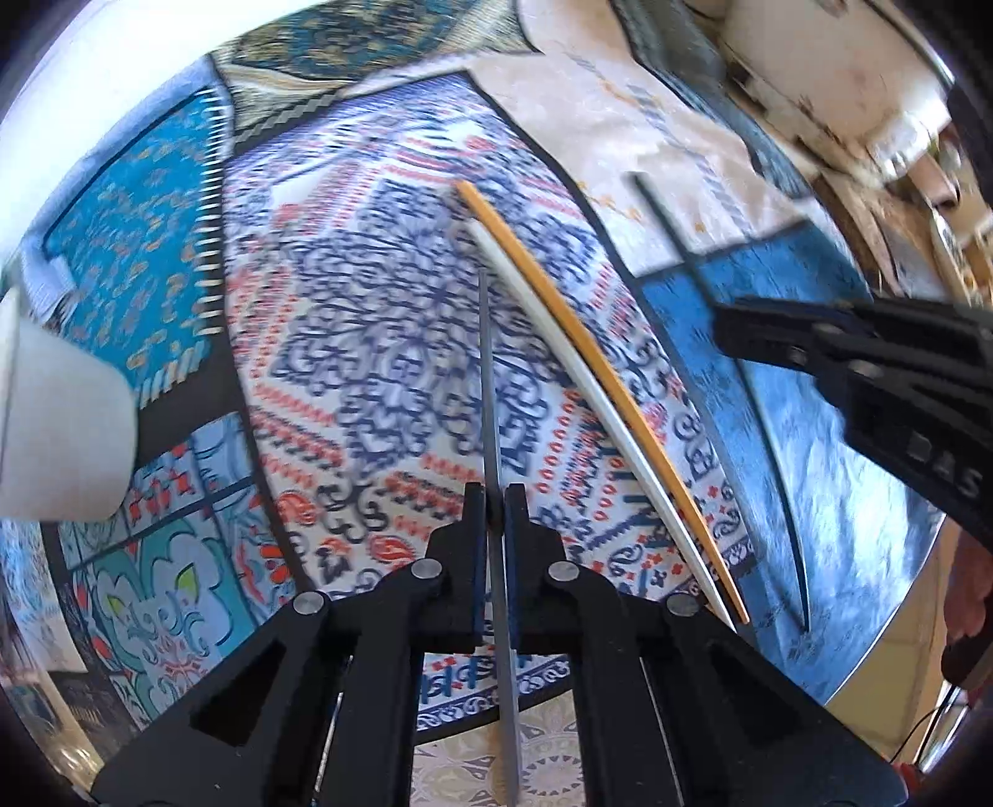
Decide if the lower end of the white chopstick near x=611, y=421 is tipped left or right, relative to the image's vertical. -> Right
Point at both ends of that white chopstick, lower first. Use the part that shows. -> x=730, y=631 and x=468, y=221
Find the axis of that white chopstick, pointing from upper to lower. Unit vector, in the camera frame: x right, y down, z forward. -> (0.53, 0.83, -0.14)
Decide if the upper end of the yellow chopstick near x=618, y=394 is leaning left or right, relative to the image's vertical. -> Left
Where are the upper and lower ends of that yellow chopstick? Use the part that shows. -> x=457, y=181 and x=747, y=623
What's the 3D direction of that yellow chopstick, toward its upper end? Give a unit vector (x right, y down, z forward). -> (-0.54, -0.83, 0.13)
